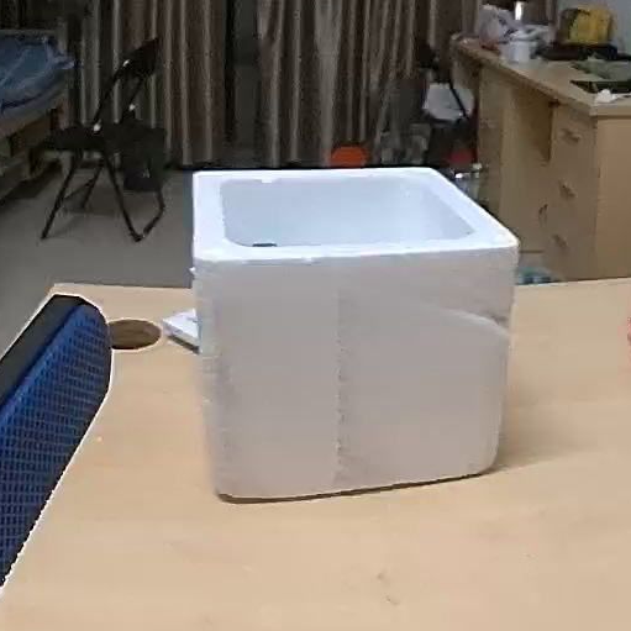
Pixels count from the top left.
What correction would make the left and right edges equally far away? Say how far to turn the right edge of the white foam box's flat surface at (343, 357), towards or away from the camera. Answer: Turn it 12° towards the camera
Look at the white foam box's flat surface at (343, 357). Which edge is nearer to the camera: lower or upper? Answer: Upper
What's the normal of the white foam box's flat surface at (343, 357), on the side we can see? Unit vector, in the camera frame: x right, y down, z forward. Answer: [0.14, 0.43, -0.89]
